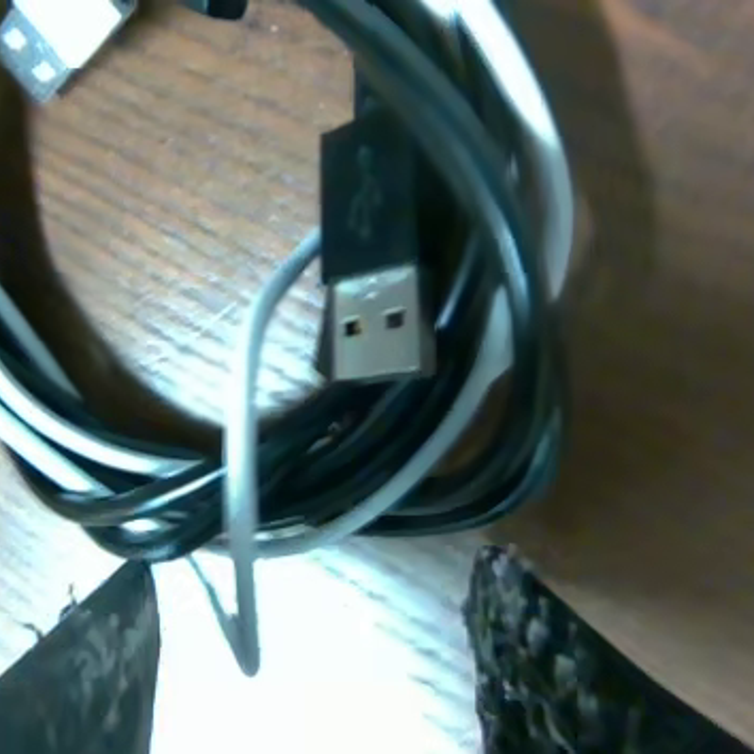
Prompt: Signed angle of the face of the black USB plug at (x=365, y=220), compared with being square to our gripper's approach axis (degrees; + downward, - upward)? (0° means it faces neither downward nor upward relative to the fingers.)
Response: -30

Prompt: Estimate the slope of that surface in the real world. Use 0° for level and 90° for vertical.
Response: 17 degrees

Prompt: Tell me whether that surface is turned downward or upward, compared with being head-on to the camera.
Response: Upward

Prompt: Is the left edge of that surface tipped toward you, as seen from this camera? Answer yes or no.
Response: No

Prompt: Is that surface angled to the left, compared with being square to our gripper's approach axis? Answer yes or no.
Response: Yes

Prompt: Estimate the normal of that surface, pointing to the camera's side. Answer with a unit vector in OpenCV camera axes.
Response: [-0.34, -0.10, -0.93]

